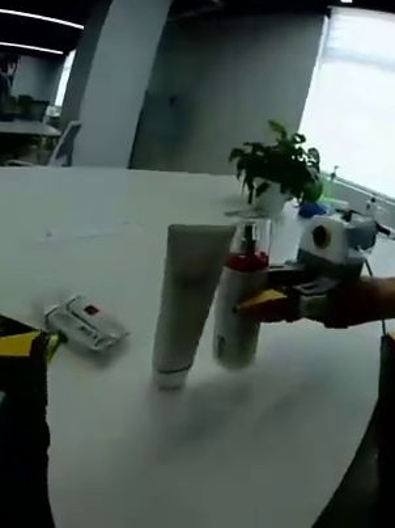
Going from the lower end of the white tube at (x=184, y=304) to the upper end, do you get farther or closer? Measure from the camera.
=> Closer
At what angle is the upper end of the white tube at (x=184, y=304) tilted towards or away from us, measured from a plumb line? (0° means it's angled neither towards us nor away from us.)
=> Away from us by 1 degree
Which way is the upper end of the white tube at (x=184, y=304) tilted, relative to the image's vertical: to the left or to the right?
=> To the right
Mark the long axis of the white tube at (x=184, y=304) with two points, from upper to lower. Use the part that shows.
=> (x=204, y=218) and (x=166, y=388)
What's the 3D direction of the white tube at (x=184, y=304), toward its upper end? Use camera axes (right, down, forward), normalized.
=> x=0.21, y=-0.87, z=-0.44
